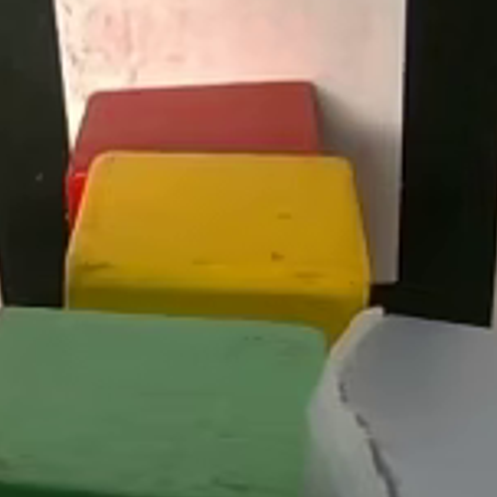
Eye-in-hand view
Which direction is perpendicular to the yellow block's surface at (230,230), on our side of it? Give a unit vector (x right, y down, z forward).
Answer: (0.05, -0.87, -0.50)
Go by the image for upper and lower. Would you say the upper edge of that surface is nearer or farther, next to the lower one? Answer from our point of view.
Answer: farther
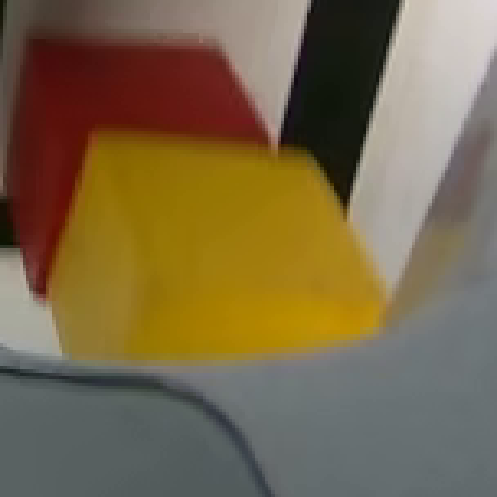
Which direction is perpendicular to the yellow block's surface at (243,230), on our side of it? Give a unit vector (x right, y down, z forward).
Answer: (0.23, -0.74, -0.64)
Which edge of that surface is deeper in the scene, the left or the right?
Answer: right
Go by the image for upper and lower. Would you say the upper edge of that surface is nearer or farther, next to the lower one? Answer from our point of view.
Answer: farther
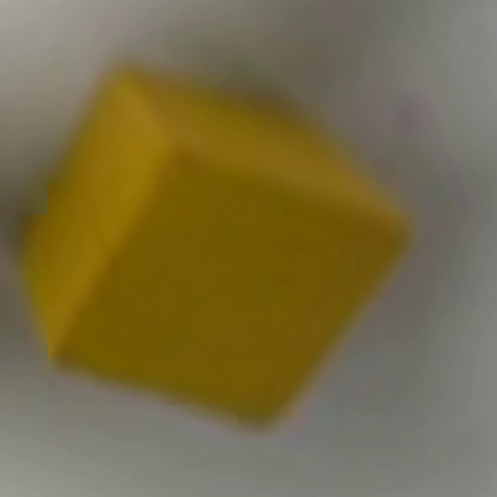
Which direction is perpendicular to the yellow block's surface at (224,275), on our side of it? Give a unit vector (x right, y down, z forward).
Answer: (0.28, 0.47, -0.84)
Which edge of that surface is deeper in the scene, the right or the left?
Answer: right
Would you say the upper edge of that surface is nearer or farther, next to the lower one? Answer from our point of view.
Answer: nearer
